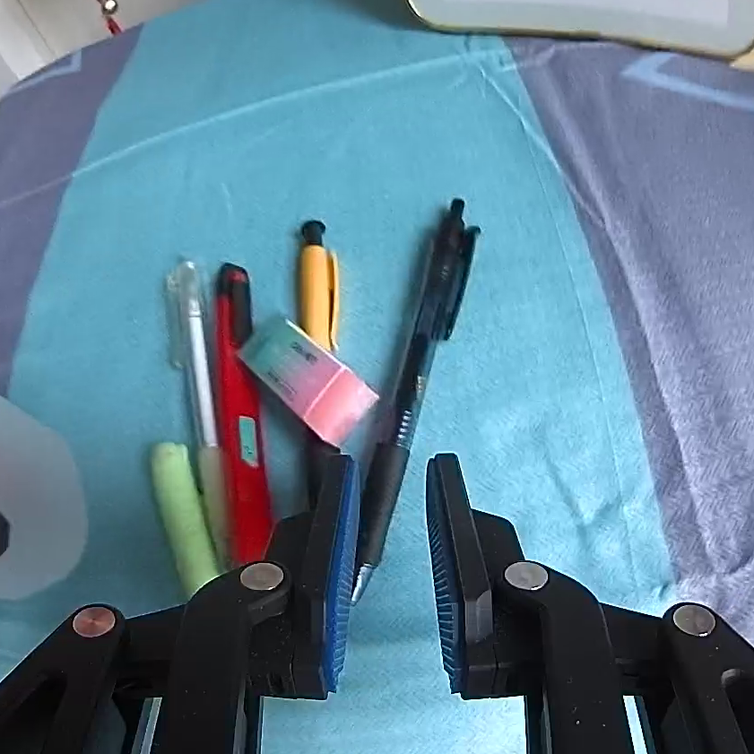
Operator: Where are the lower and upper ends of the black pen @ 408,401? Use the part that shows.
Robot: 349,601 and 463,199
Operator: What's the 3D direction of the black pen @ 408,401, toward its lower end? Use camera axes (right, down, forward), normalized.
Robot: x=-0.28, y=0.89, z=-0.36
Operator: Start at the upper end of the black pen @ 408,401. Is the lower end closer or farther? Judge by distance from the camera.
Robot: Closer
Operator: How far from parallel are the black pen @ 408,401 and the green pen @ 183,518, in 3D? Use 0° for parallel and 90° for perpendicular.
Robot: 40°
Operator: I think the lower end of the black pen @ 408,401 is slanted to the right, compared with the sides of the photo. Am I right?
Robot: No
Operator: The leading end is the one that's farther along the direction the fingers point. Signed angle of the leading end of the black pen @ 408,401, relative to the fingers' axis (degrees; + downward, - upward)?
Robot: -48
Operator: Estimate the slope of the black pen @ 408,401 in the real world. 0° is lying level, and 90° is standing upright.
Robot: 1°
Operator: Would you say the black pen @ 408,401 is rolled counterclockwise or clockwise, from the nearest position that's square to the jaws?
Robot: CW
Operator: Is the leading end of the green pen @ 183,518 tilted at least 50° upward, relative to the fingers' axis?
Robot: No
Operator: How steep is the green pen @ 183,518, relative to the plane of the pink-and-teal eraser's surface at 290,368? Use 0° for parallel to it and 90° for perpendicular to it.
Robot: 4°
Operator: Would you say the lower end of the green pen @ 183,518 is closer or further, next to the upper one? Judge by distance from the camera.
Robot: Closer
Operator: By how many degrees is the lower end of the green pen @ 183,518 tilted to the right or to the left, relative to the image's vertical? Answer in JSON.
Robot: {"direction": "right", "degrees": 15}
